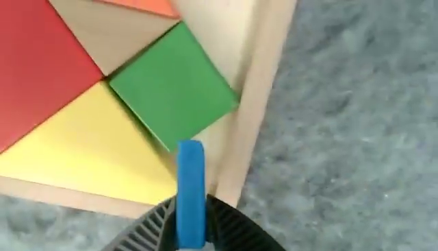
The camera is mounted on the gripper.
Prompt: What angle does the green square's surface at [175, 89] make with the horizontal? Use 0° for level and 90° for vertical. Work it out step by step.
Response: Normal (right, down, forward): x=-0.01, y=0.27, z=-0.96
Up: x=-0.02, y=0.29, z=-0.96
Result: 1°

